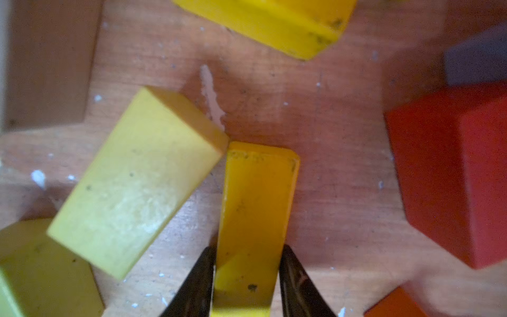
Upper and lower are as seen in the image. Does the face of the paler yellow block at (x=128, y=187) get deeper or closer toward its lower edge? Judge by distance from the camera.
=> deeper
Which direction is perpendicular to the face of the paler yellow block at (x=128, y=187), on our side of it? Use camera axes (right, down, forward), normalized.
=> (0.06, 0.25, -0.97)
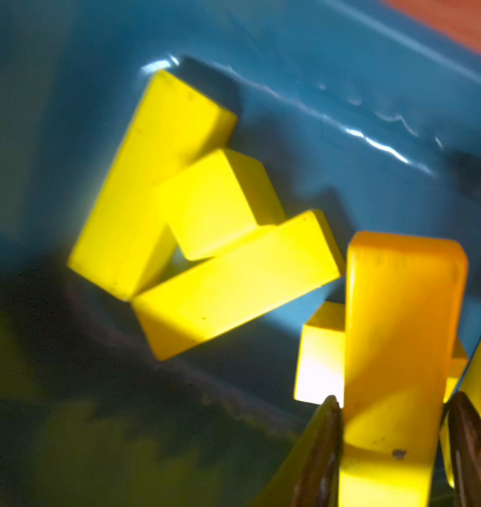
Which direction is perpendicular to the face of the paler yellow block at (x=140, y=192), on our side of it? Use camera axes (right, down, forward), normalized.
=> (-0.44, 0.13, -0.89)
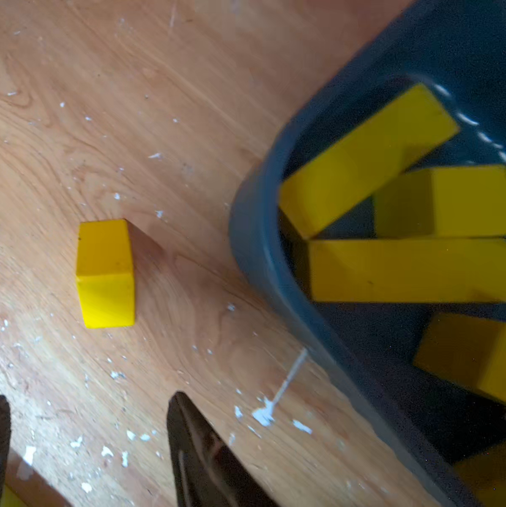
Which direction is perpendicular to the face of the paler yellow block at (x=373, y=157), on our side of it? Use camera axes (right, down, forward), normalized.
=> (0.39, 0.04, -0.92)
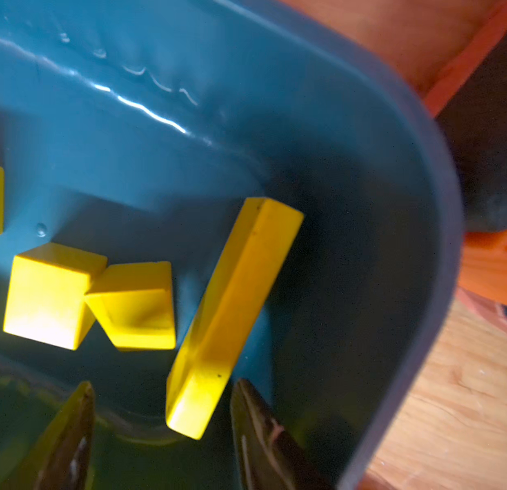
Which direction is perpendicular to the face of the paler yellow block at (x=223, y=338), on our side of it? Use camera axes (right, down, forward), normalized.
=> (0.23, 0.14, -0.96)
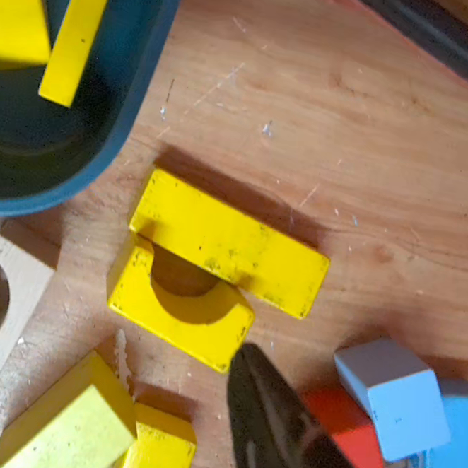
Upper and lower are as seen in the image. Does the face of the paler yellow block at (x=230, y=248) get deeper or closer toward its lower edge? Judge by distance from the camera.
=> deeper
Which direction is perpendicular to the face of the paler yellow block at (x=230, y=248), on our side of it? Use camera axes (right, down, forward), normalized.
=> (0.24, 0.24, -0.94)
